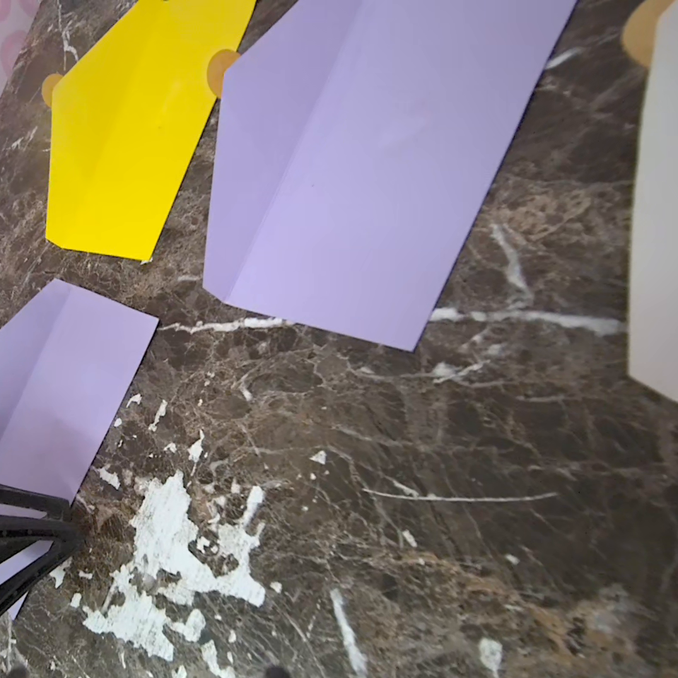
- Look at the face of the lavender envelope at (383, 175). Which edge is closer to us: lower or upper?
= The lower edge
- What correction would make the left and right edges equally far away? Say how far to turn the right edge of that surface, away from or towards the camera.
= Turn it 18 degrees away from the camera
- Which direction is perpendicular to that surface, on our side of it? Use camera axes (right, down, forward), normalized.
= [-0.28, -0.39, -0.88]
